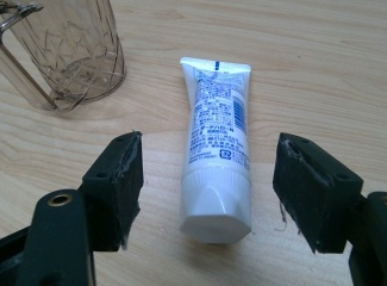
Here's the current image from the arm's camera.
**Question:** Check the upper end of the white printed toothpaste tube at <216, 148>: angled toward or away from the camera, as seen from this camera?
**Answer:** Away from the camera

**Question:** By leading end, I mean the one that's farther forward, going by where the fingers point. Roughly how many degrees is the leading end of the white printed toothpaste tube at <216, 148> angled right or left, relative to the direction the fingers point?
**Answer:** 3° right

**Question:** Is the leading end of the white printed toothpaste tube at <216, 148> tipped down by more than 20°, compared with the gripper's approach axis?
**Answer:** No

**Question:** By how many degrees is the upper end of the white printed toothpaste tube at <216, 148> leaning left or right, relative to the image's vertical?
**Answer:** 2° left

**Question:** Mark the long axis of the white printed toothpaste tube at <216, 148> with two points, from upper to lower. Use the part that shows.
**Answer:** <213, 55> and <220, 242>

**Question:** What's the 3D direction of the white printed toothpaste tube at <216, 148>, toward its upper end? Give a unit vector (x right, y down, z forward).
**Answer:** x=0.03, y=-0.75, z=0.66

